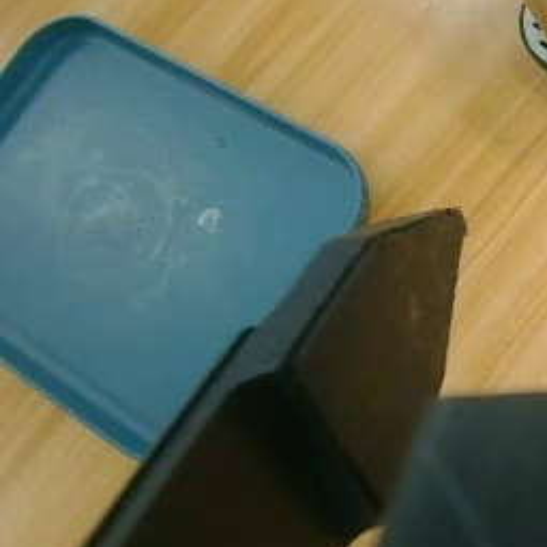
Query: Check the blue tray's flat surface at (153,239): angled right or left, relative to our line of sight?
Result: Left.
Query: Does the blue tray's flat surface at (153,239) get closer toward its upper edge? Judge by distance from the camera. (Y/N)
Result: N
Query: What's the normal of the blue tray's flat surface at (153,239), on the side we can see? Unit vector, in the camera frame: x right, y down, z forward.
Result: [-0.58, -0.21, -0.79]
